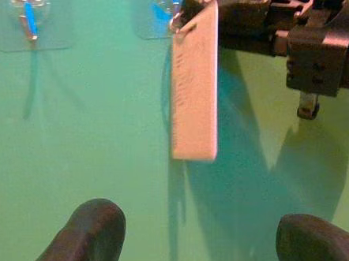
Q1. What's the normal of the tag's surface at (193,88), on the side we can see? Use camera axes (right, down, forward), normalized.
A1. (-0.90, 0.00, -0.44)

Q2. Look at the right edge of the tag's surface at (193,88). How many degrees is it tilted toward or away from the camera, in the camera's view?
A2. toward by 61 degrees

